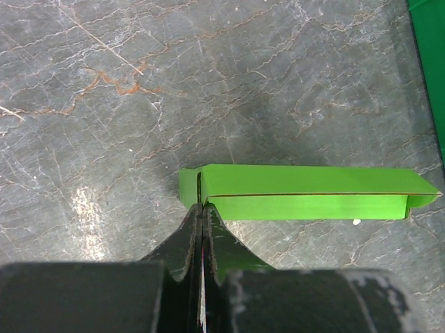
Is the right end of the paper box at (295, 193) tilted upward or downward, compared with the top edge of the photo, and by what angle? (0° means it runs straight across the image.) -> 1° downward
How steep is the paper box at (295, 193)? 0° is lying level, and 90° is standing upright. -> 2°
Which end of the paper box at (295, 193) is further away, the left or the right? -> The right end
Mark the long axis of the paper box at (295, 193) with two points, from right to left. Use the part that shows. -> (440, 196) and (178, 190)
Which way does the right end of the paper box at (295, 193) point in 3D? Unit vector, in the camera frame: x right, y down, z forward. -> [0.98, 0.04, 0.20]
